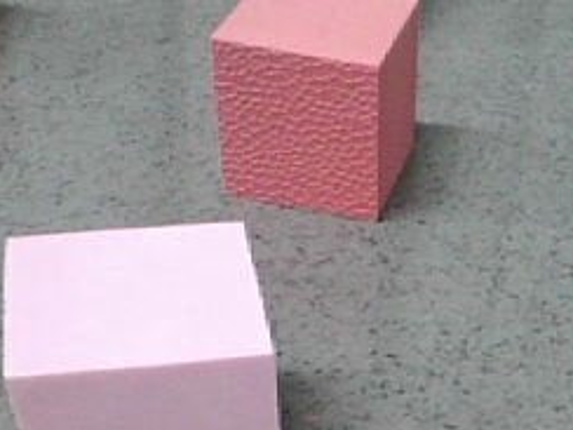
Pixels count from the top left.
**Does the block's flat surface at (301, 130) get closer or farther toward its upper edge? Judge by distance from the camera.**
Closer.

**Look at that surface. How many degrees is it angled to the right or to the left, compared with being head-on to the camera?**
20 degrees to the left.

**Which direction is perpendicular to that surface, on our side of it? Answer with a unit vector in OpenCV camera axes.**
[-0.31, 0.50, -0.81]

